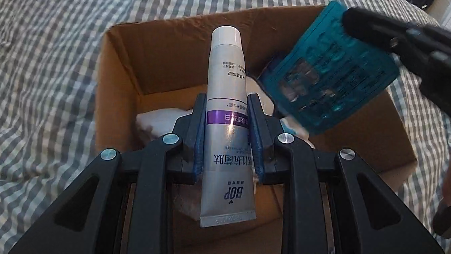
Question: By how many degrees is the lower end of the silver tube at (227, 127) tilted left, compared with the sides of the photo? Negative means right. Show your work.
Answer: Ends: lower (229, 227); upper (225, 25)
Result: -1

